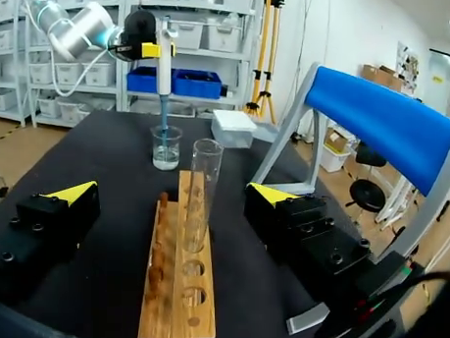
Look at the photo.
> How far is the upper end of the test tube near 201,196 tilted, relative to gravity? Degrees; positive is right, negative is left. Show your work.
Ends: upper 208,139; lower 192,252
Axis, lower to upper (right, down, forward): (0.13, -0.81, -0.57)
Up: (0.17, -0.81, -0.56)
Result: -2
